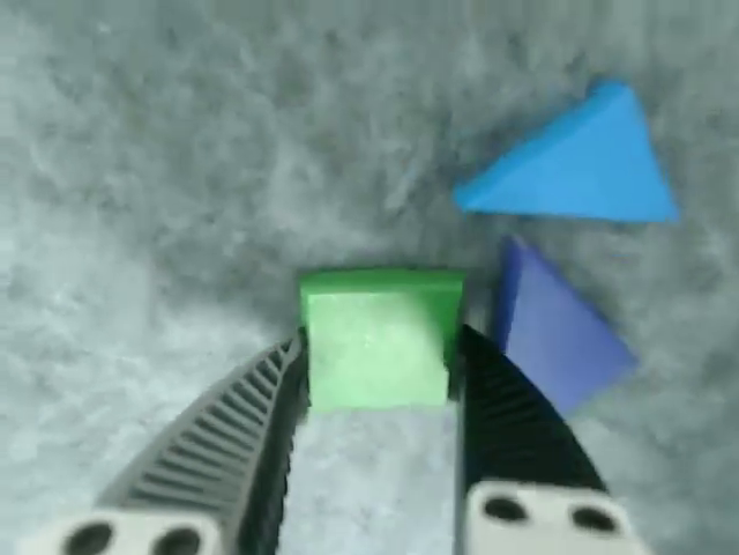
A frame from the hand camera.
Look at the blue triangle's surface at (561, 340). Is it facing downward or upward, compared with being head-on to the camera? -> down
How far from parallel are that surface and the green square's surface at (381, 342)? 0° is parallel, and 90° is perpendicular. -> 2 degrees
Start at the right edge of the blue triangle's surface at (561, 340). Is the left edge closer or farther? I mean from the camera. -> closer
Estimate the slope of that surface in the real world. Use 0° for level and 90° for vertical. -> 3 degrees
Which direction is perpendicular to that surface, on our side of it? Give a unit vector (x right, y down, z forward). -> x=0.12, y=0.47, z=-0.88
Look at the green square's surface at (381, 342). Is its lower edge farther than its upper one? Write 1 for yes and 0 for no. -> 1
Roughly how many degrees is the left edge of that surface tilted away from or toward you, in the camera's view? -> 7 degrees toward
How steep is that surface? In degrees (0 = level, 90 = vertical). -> 3 degrees
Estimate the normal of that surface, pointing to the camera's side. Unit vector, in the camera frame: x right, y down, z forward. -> x=0.08, y=0.47, z=-0.88
